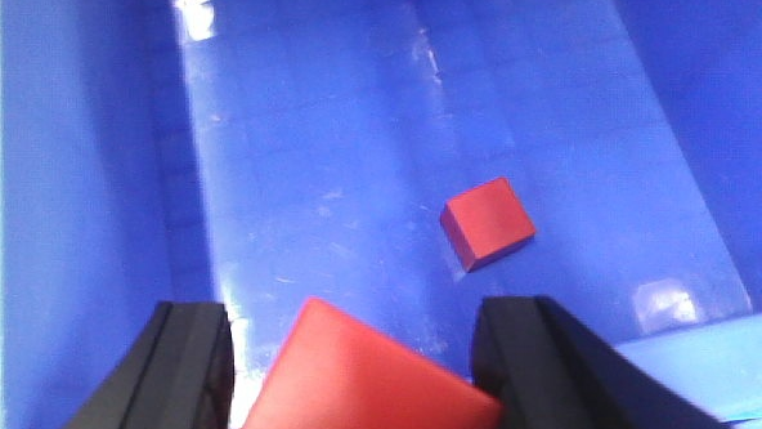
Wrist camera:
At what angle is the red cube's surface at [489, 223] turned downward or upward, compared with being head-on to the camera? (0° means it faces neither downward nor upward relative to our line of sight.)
16° up.

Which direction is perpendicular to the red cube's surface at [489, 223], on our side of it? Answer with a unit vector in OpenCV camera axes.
[0.06, -0.28, -0.96]

